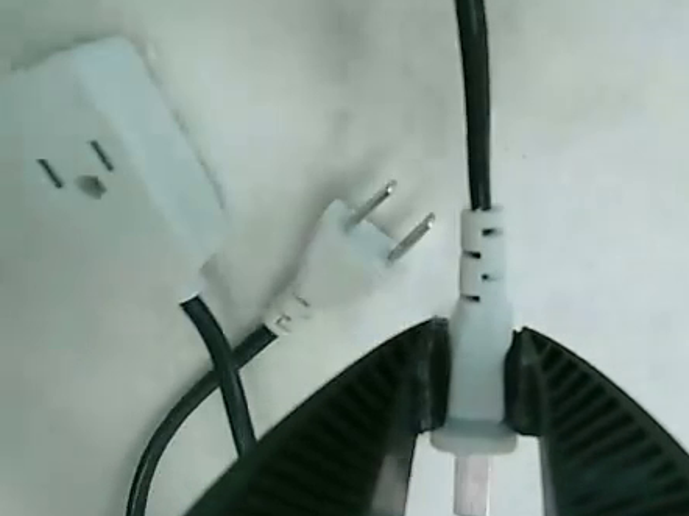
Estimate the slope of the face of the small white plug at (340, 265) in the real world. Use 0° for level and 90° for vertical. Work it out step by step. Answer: Normal (right, down, forward): x=-0.16, y=0.50, z=-0.85
Up: x=-0.22, y=0.49, z=-0.85
Result: 3°
